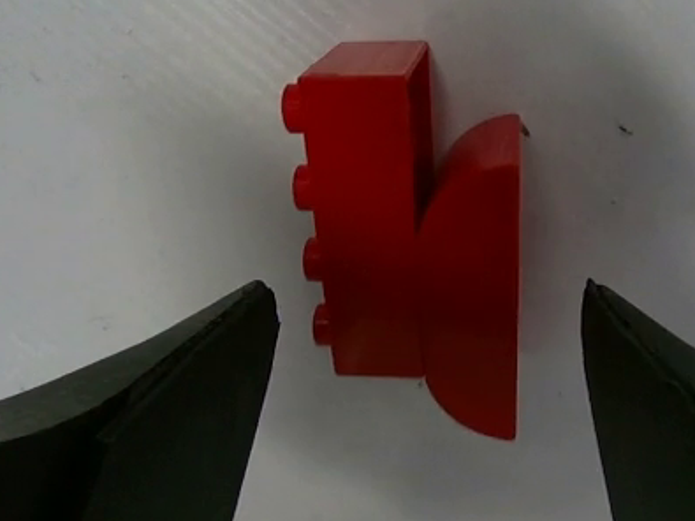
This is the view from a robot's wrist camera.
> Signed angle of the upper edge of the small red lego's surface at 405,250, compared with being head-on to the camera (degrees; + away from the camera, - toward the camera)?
-27
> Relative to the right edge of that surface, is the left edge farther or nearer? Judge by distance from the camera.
Farther
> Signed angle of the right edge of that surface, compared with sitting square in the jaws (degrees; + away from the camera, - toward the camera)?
-5
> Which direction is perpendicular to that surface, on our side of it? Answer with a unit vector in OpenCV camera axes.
x=-0.22, y=0.47, z=-0.86
